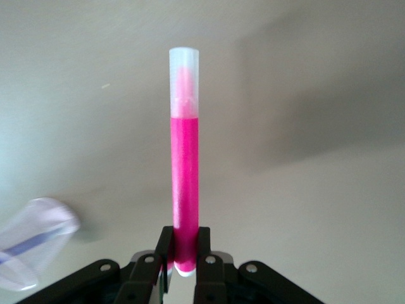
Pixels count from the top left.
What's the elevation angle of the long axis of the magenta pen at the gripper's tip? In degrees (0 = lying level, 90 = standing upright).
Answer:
22°
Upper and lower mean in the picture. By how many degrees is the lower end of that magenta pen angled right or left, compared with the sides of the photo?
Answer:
right by 1°
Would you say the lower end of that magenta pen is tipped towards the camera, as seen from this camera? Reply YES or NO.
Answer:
NO
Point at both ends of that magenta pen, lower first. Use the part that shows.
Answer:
<186, 276> and <184, 47>
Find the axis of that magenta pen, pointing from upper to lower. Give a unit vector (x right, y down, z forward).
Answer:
(0.00, 0.98, 0.18)
